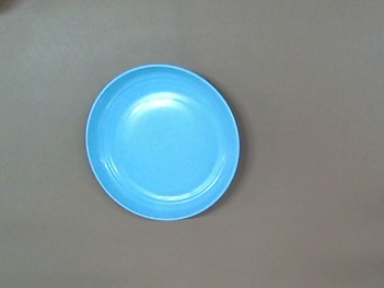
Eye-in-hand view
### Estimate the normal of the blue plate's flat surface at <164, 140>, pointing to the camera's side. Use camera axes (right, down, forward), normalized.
(-0.16, 0.09, -0.98)

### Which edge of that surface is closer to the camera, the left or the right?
right

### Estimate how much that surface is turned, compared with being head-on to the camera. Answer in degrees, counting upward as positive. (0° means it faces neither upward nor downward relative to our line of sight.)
-5

